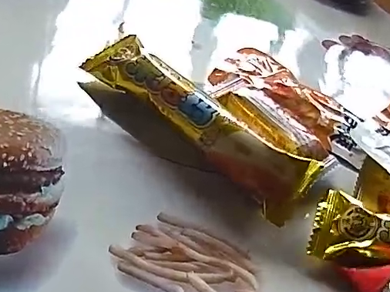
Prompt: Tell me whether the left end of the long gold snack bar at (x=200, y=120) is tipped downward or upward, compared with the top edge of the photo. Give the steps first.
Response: Ends: left (x=98, y=42); right (x=300, y=203)
Result: Up

